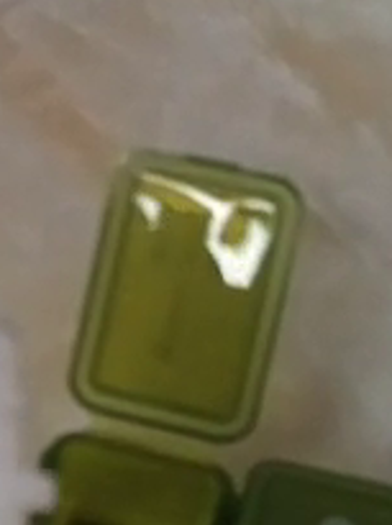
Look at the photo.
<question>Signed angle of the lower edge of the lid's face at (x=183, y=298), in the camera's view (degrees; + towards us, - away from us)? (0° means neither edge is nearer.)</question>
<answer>-6</answer>
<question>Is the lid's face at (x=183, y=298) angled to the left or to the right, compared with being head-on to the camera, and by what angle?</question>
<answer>5 deg left.</answer>
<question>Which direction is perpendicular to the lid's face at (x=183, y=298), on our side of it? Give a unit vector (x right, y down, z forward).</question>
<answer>[-0.07, 0.07, -0.99]</answer>
